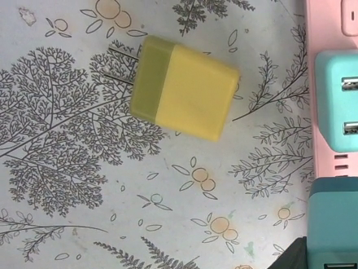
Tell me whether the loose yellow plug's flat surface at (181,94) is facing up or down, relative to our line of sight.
down
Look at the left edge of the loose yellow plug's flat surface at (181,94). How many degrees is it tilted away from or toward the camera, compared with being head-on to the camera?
10° away
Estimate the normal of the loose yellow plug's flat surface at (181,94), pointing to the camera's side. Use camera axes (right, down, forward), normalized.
[-0.18, 0.27, -0.95]
